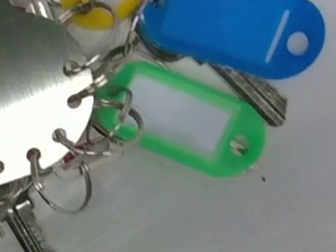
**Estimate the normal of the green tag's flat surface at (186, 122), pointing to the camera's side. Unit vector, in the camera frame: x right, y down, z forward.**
[0.27, 0.10, -0.96]

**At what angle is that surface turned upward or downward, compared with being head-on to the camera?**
Down by 6 degrees.

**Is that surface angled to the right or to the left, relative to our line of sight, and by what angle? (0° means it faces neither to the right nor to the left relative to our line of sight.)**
Right by 17 degrees.

